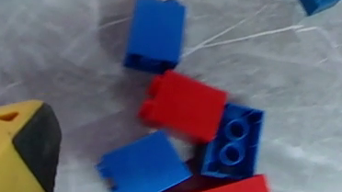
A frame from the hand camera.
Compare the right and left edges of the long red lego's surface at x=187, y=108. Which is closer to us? left
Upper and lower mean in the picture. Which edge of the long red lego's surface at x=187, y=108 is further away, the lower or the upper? upper
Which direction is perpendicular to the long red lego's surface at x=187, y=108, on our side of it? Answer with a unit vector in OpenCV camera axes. (0.22, -0.22, -0.95)
